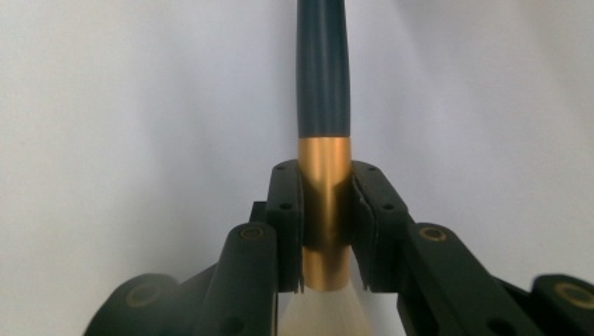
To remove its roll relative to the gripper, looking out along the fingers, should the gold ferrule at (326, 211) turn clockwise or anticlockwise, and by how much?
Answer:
turn it 3° clockwise
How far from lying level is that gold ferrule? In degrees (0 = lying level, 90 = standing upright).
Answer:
14°
